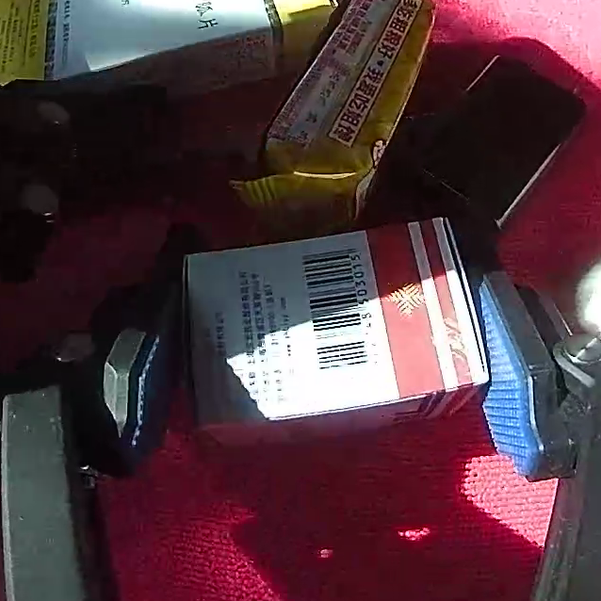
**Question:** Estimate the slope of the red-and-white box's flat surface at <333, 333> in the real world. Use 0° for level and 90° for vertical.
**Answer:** 4 degrees.

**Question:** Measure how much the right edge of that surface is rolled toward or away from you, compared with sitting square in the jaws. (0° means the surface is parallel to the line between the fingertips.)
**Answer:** Toward by 4 degrees.

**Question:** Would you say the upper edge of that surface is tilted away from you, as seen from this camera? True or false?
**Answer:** True.

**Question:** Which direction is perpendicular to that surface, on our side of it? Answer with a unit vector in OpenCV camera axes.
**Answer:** x=-0.10, y=-0.27, z=-0.96

